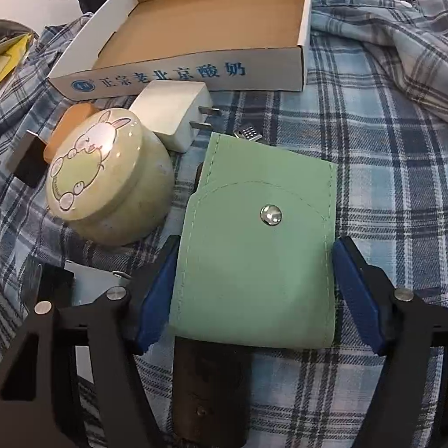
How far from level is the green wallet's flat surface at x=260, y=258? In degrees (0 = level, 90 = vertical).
12 deg.
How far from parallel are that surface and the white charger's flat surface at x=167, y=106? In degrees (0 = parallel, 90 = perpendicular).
12 deg.
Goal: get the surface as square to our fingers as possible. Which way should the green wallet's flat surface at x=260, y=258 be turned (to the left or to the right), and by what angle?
Turn it to the left by 4 deg.
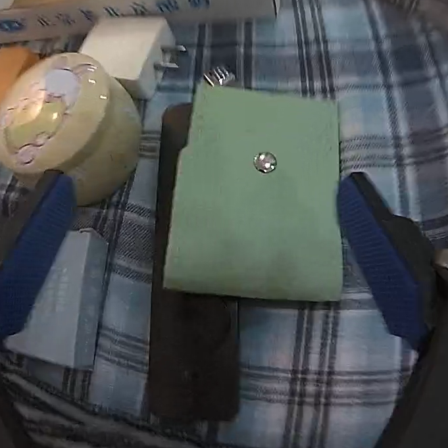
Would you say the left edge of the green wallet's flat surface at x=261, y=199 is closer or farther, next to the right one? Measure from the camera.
Closer.
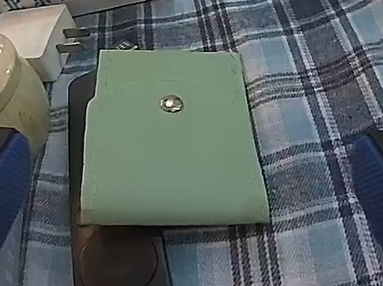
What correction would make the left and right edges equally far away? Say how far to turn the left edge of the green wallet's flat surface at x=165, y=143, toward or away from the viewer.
Turn it away from the viewer by 4 deg.
